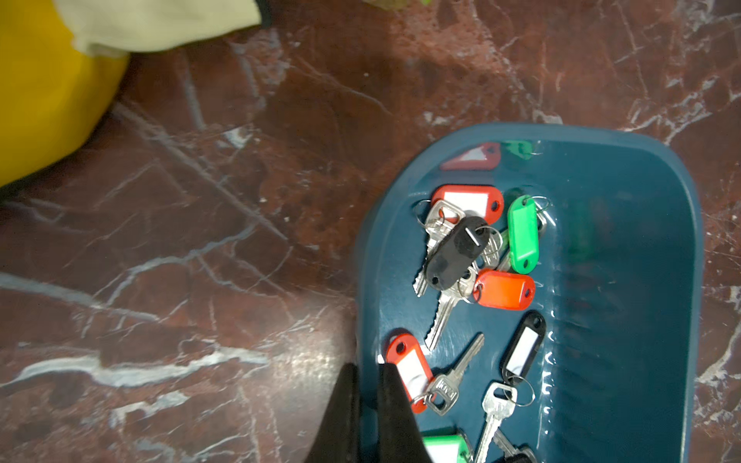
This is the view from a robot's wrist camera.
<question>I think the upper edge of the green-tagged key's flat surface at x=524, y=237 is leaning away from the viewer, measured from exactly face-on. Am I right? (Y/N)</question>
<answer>N</answer>
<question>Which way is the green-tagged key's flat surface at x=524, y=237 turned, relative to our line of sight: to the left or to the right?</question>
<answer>to the right</answer>
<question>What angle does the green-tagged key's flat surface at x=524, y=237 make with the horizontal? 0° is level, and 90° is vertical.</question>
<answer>6°</answer>
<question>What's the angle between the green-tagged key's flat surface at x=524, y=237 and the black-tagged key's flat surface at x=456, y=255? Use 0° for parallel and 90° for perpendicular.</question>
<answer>4°</answer>
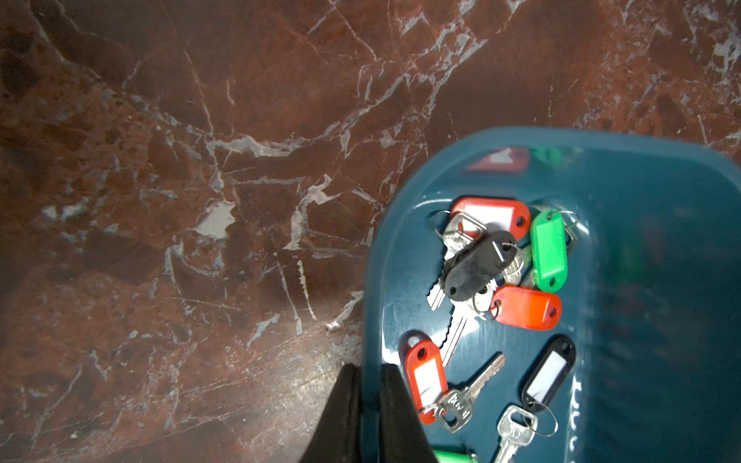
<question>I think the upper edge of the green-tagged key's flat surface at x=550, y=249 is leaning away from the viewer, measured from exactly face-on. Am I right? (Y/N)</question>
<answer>N</answer>
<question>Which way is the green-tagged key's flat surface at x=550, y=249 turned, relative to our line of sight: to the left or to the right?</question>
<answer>to the right</answer>
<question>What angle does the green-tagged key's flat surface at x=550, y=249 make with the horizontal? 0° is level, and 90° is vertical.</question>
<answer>3°</answer>
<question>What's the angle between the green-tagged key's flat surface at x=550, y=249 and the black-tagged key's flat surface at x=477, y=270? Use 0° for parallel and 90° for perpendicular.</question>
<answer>2°</answer>
